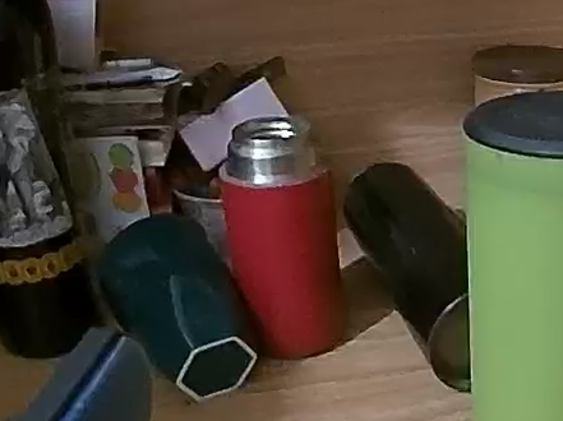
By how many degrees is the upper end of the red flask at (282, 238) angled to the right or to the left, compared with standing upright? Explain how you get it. Ends: upper (260, 117); lower (308, 358)
Axis, lower to upper (right, down, forward): x=-0.17, y=-0.93, z=-0.31
Up: x=-0.09, y=-0.92, z=-0.39
Result: 5° left
